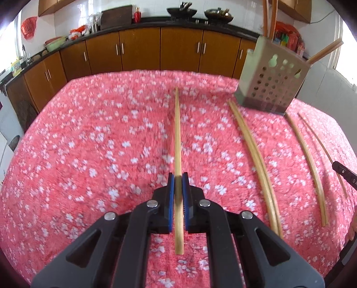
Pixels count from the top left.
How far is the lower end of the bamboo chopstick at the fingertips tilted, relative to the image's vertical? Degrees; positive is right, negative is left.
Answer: 1
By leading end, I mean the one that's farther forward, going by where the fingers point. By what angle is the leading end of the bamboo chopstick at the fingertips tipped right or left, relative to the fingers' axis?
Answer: 0 degrees.
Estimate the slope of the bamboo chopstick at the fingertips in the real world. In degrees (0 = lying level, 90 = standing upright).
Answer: 1 degree.
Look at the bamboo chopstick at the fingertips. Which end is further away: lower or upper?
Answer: The upper end.
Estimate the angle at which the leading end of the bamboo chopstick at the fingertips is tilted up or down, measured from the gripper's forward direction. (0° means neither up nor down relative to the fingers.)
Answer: 35 degrees up.
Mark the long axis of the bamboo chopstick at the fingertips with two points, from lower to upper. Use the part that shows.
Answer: column 179, row 254 and column 177, row 87
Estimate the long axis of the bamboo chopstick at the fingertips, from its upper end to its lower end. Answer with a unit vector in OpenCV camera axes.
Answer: x=0.01, y=0.77, z=-0.64
